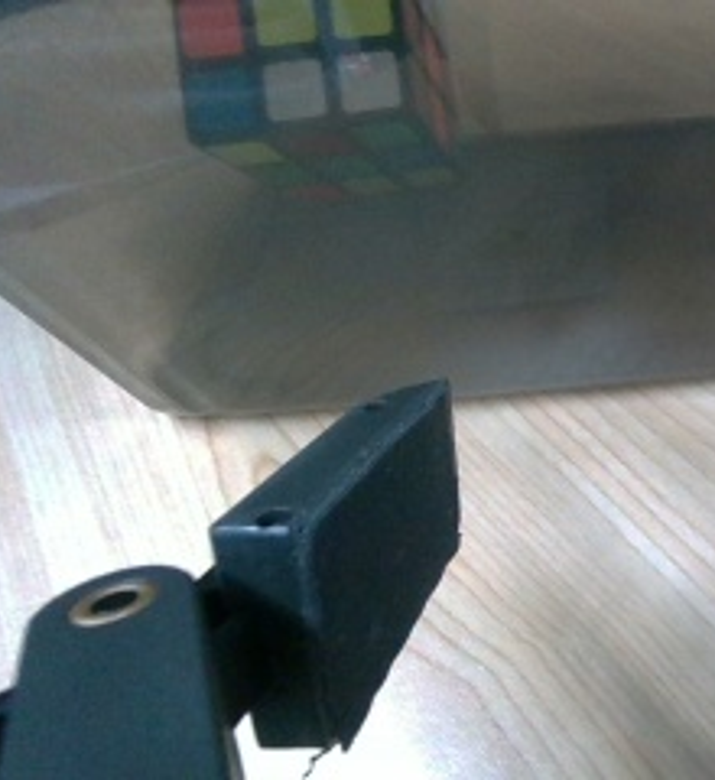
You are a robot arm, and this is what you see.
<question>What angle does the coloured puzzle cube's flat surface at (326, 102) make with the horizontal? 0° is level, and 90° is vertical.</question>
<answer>86°</answer>
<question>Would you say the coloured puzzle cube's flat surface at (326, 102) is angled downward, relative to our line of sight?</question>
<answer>yes</answer>
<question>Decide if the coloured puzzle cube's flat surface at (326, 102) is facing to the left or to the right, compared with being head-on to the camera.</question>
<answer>left</answer>
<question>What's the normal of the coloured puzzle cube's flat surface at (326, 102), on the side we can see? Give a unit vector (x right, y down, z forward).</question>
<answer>x=-0.17, y=0.81, z=-0.56</answer>
